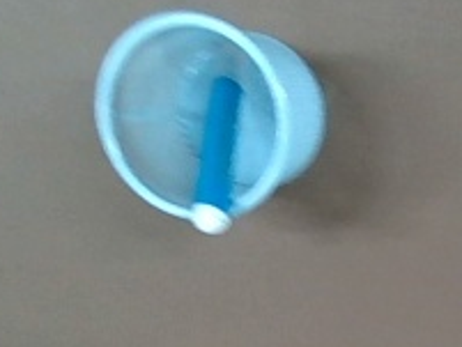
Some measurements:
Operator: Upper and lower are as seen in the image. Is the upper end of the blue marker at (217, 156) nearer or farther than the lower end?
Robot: Farther.
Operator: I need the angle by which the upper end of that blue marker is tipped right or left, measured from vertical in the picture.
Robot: 5° right.
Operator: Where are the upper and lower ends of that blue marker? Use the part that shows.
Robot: (225, 76) and (210, 233)
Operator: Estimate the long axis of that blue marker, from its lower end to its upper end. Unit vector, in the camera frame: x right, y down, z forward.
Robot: (0.08, -0.71, 0.70)
